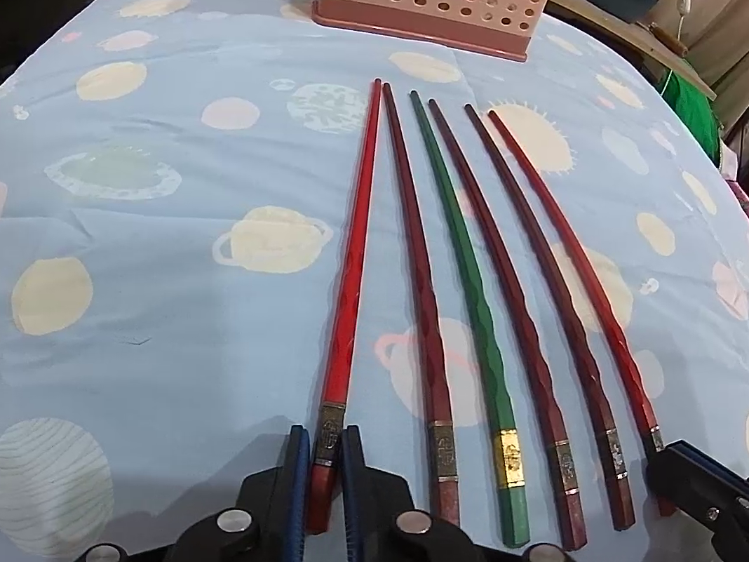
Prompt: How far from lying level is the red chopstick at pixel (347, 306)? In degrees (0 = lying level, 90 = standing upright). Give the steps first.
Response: Ends: upper (377, 79); lower (313, 533)
Axis, lower to upper (right, down, forward): x=0.08, y=-0.81, z=0.58
Up: x=0.22, y=-0.55, z=-0.80
Result: 0°

